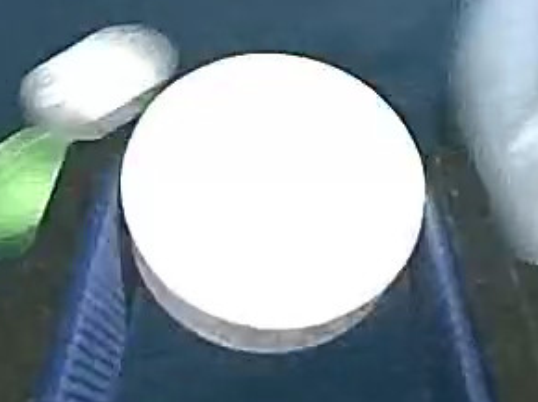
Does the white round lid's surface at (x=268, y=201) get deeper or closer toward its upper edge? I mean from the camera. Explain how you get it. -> Normal (right, down, forward): (0.09, -0.41, -0.91)
Result: Deeper.
